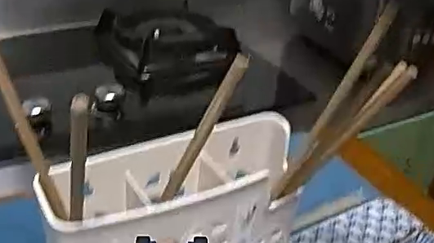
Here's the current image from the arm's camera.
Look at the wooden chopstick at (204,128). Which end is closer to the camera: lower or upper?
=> upper
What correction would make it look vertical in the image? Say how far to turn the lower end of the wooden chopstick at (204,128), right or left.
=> turn it right by 29 degrees
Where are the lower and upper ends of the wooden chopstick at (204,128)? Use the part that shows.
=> (163,202) and (245,54)
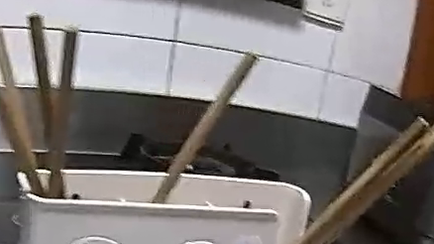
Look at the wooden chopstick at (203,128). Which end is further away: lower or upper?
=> lower
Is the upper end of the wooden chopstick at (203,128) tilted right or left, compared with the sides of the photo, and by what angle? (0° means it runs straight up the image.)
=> right by 33 degrees
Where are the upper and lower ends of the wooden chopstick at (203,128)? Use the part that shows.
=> (253,53) and (153,204)
